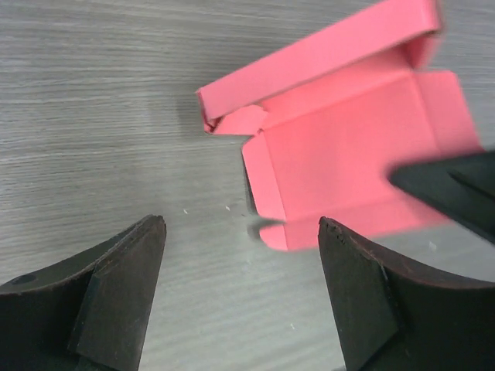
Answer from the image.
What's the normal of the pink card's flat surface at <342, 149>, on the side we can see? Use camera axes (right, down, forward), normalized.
(-0.43, 0.06, -0.90)
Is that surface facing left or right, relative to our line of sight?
left
